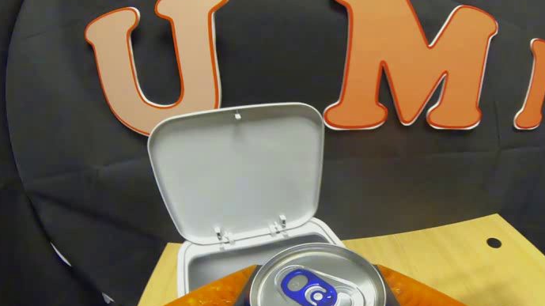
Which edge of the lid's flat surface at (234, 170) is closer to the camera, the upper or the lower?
upper
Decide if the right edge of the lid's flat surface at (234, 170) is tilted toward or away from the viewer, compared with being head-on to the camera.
away
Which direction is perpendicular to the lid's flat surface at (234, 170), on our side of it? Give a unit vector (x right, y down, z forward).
[0.29, 0.39, -0.87]
